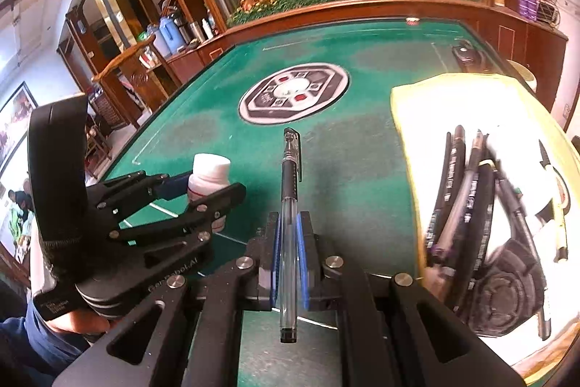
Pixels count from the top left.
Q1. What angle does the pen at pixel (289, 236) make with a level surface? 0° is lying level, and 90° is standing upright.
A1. 6 degrees

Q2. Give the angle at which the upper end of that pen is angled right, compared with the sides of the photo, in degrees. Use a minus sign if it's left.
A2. 1

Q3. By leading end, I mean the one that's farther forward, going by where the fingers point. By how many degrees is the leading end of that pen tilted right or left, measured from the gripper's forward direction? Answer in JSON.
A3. {"direction": "right", "degrees": 1}

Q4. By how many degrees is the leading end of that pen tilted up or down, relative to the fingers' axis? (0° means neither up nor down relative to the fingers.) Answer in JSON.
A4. {"direction": "up", "degrees": 25}

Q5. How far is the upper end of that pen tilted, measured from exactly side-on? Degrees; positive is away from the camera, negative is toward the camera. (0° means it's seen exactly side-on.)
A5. 40

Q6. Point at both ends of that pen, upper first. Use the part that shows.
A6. (291, 127) and (287, 342)

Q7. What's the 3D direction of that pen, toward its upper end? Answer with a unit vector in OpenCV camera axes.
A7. (0.02, -0.75, 0.66)

